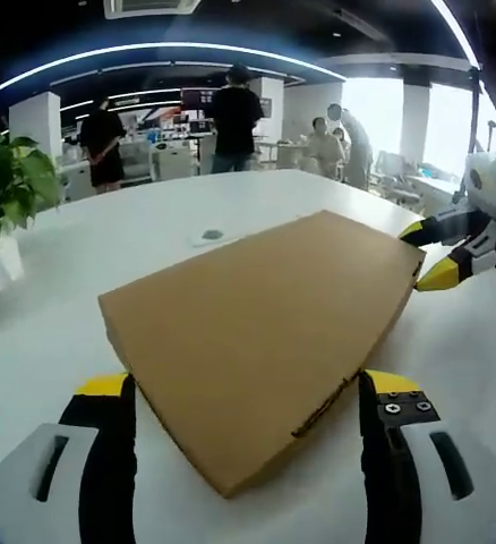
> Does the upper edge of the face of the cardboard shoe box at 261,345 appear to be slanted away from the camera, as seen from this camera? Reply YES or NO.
YES
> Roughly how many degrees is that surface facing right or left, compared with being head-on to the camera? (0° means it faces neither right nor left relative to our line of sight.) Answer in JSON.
{"direction": "right", "degrees": 5}
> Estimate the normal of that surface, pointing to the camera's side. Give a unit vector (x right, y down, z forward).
x=0.03, y=-0.82, z=-0.57
